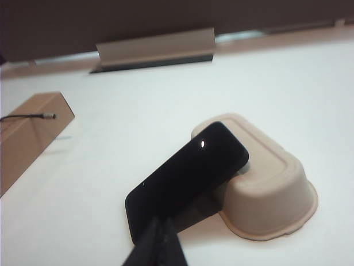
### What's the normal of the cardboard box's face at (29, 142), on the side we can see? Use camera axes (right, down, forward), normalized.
[0.94, -0.04, -0.34]

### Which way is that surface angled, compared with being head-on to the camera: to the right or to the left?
to the right

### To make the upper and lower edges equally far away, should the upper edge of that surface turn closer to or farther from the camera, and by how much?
turn it 1° closer to the camera

